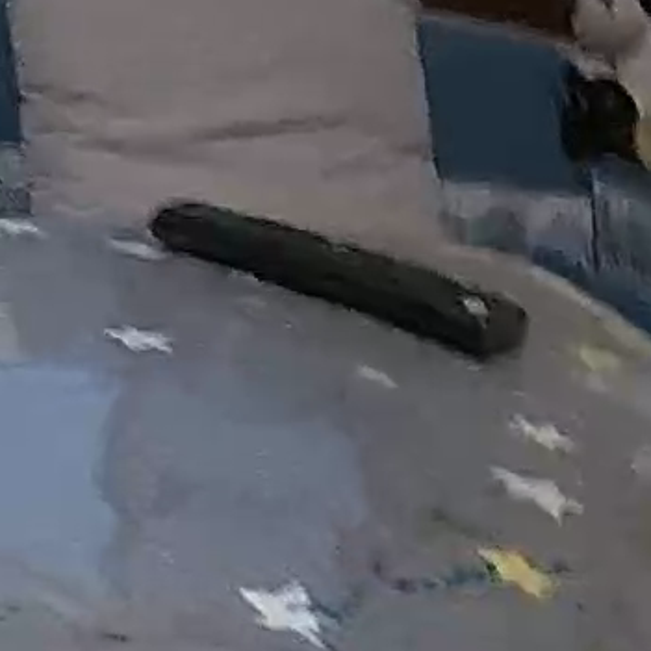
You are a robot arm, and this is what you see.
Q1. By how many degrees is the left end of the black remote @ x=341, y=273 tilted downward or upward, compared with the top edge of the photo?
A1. 18 degrees up.

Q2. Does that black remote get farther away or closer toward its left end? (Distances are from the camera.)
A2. Farther away.

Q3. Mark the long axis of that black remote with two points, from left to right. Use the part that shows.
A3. x=153, y=217 and x=525, y=339

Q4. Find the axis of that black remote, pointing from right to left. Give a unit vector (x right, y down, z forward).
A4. (-0.83, -0.26, 0.49)

